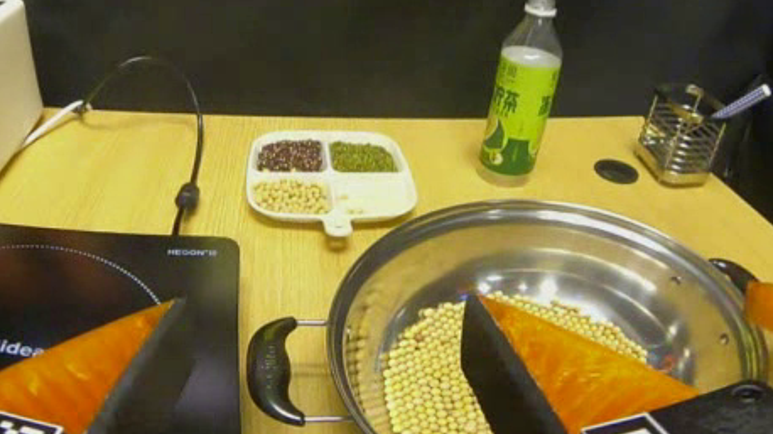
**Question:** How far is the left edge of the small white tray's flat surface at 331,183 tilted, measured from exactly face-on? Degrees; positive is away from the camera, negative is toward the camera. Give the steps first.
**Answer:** Normal (right, down, forward): x=0.11, y=-0.76, z=-0.64
Result: -5

